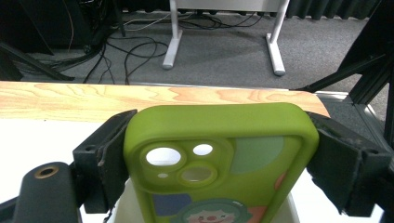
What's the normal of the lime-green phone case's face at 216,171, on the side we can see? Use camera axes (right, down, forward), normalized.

[0.08, 0.55, -0.83]

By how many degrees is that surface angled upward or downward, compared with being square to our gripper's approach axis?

16 degrees downward.

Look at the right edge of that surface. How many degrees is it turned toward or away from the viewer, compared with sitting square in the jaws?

4 degrees away from the viewer.

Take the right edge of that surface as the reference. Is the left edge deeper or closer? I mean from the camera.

Closer.

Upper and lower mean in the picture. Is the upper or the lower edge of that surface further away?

The lower edge.

